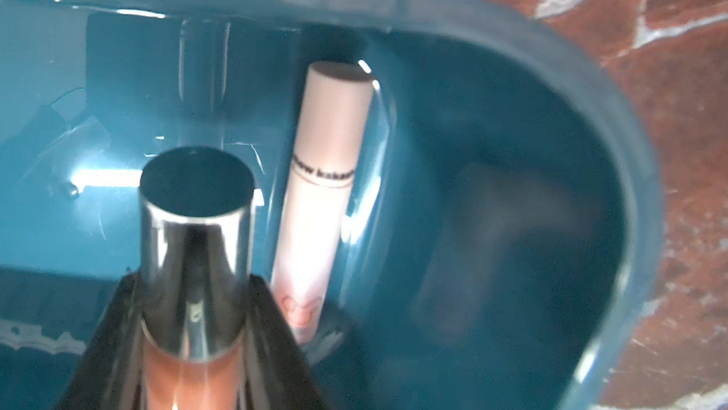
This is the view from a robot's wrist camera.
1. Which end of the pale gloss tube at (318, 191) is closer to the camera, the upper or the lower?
the upper end
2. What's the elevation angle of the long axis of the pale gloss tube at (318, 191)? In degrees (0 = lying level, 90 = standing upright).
4°
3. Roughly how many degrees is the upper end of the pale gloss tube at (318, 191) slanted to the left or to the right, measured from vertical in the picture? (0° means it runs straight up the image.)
to the right by 13°
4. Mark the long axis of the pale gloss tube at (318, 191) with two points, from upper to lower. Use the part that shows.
(347, 63) and (285, 336)
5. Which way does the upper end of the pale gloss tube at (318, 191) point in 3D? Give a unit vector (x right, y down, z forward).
x=0.27, y=-0.79, z=-0.55
